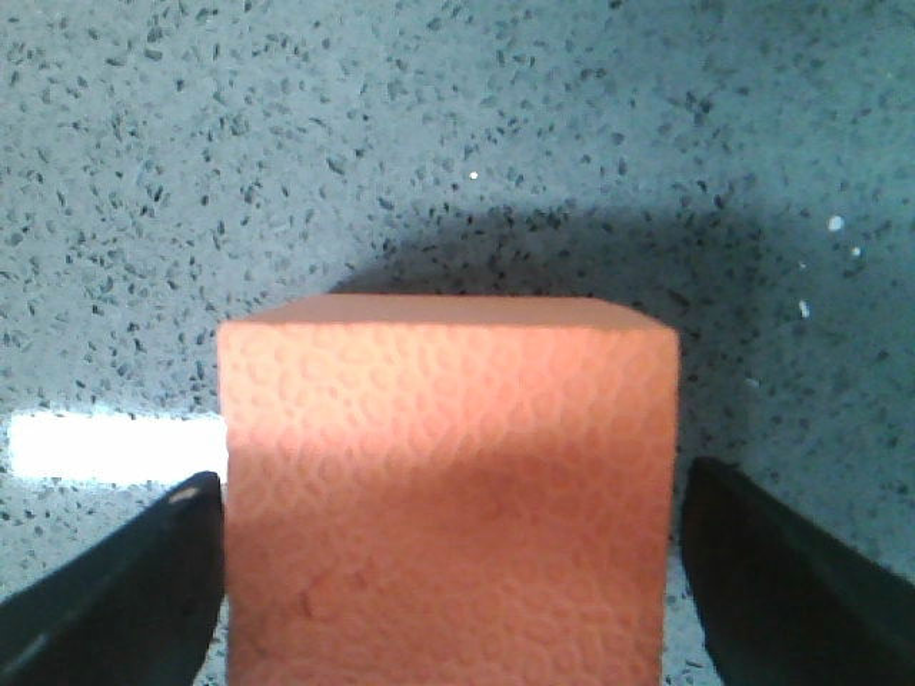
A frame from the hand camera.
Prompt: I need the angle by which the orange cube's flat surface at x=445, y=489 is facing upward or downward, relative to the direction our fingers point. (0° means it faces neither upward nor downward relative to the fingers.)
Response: 16° up

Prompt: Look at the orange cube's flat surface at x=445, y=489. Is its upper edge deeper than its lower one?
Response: nope

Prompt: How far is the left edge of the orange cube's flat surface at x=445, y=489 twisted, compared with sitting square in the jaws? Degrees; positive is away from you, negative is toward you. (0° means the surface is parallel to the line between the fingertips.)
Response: 1

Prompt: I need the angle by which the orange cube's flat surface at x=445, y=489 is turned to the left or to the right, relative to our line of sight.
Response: 2° left

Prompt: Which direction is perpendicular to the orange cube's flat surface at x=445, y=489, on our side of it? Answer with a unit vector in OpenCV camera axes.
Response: x=-0.02, y=0.10, z=-0.99

